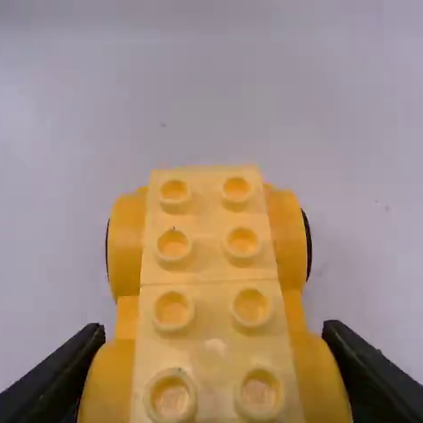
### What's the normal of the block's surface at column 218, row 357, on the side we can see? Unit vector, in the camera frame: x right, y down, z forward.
x=-0.01, y=-0.59, z=-0.81

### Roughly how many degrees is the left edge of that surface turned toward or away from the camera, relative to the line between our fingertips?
Toward by 1°

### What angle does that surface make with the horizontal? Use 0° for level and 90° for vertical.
1°

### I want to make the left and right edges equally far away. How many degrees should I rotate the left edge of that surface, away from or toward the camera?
0°

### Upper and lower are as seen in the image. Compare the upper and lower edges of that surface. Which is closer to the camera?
Lower

